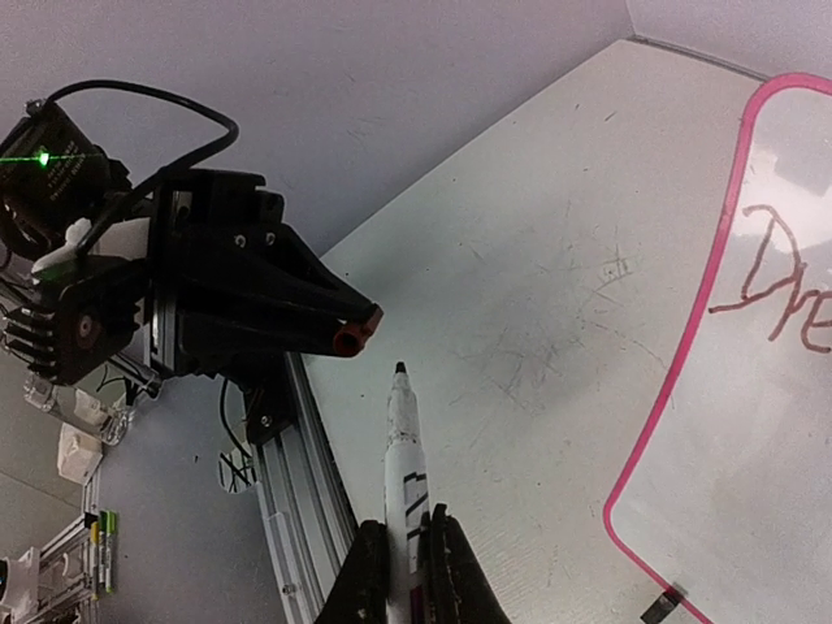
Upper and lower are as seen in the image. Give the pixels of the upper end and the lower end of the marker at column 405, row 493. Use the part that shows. column 402, row 363 and column 408, row 623
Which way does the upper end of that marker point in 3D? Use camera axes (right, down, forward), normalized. x=-0.04, y=-0.51, z=0.86
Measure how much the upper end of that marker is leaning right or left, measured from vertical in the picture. Left by 1 degree.
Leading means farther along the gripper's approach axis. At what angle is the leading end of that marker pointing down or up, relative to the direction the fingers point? Up by 4 degrees.
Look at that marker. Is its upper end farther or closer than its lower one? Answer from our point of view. Farther.
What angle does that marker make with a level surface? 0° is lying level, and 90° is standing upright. 18 degrees.
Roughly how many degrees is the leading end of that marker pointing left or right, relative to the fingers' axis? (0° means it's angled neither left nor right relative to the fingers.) Left by 1 degree.
